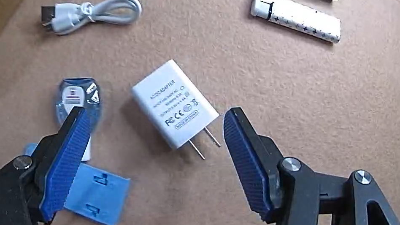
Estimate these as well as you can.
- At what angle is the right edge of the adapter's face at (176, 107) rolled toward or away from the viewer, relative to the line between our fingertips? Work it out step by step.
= Normal (right, down, forward): (0.13, -0.11, -0.99)
Line between the fingertips: (0.99, -0.02, 0.17)
Result: 2° toward.
